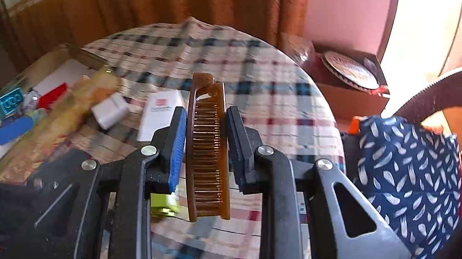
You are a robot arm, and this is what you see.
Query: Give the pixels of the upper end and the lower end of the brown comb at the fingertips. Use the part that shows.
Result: x=206, y=72 and x=207, y=221
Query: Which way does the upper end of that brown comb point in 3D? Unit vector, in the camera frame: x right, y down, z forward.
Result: x=-0.07, y=-0.93, z=0.35
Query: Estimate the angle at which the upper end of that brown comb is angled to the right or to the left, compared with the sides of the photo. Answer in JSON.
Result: {"direction": "none", "degrees": 0}
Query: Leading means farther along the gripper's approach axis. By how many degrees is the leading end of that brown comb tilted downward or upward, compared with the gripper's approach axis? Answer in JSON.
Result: {"direction": "up", "degrees": 35}
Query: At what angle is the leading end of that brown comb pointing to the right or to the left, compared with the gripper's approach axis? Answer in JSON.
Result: {"direction": "none", "degrees": 0}
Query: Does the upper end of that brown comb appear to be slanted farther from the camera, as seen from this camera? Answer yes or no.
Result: Yes
